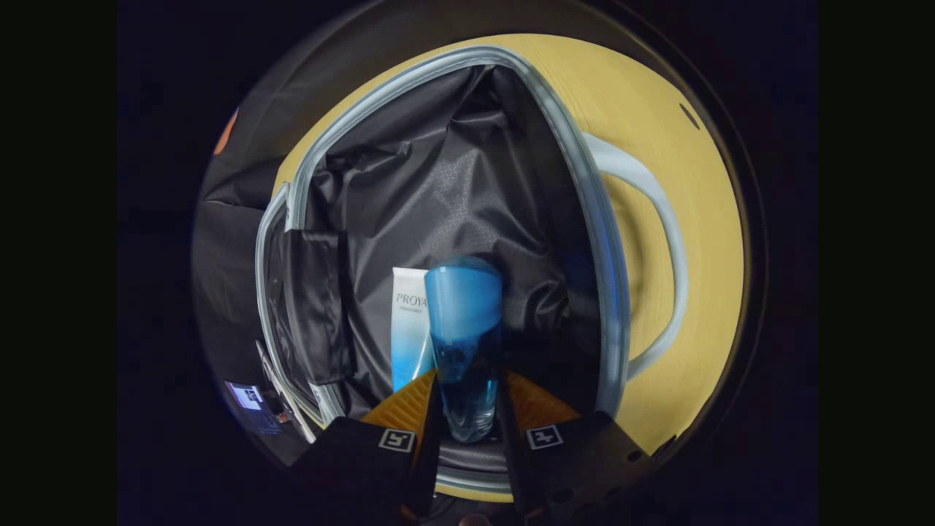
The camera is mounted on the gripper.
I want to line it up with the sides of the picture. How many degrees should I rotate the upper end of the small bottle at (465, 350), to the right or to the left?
turn it to the right by 4°
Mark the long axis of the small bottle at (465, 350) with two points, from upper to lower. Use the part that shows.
(460, 256) and (472, 442)
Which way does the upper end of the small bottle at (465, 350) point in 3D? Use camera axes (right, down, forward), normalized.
(-0.04, -1.00, -0.02)
